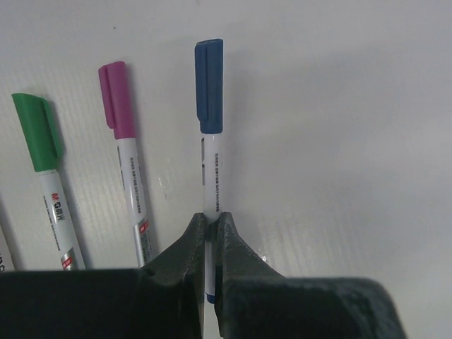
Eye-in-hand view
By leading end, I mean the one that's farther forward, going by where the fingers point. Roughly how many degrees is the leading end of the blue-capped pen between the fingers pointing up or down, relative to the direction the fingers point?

59° up

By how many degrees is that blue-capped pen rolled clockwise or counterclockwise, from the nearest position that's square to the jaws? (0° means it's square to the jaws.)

1° clockwise

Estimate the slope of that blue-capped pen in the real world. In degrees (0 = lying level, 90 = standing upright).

13°

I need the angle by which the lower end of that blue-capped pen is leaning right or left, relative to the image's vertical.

0°

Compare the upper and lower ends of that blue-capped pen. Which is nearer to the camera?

the upper end

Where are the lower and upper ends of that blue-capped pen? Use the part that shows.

(211, 302) and (210, 38)

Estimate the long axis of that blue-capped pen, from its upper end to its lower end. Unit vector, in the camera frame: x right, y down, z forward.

[-0.01, 0.96, 0.28]

